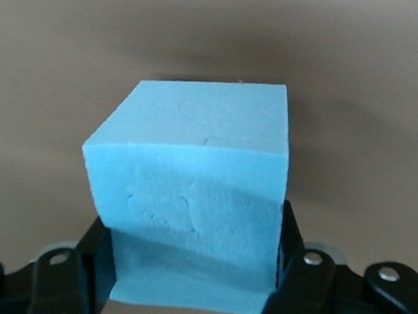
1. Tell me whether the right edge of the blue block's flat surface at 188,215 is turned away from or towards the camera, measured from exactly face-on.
towards the camera
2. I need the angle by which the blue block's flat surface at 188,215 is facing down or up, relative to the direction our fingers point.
down by 14°
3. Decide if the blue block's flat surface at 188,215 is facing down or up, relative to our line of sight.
down
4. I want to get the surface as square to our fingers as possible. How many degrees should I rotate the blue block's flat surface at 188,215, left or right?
turn it right by 5°
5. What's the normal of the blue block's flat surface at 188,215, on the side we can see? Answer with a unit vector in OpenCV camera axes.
(-0.12, 0.53, -0.84)
